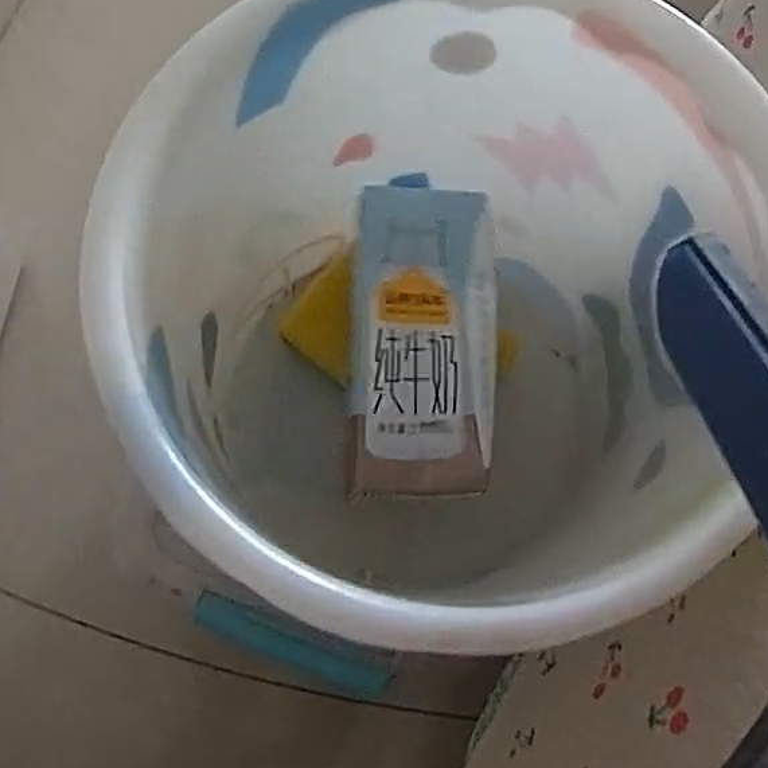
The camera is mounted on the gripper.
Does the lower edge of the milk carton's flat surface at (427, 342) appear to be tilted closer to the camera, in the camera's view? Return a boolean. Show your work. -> Normal (right, down, forward): (0.18, -0.27, -0.95)
Result: True
